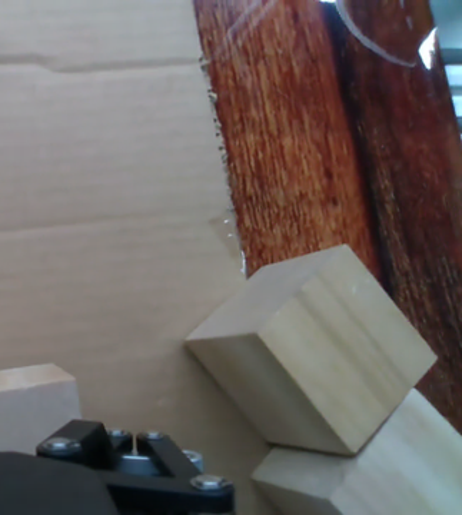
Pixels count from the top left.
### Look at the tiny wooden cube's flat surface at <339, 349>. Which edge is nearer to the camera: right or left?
The left edge

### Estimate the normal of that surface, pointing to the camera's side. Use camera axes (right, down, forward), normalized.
[0.49, -0.19, -0.85]

